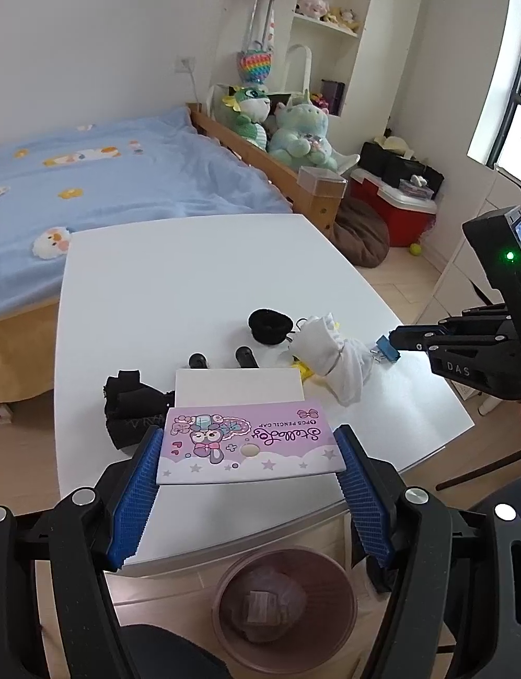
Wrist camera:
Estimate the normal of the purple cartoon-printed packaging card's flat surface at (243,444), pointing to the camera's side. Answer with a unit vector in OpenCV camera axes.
(0.03, -0.87, -0.50)

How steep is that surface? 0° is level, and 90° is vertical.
19 deg.

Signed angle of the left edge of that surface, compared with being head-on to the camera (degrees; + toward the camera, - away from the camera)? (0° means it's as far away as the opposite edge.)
0

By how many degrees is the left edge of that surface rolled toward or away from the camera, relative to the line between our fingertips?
0 deg.

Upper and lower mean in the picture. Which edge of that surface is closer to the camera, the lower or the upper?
Lower.

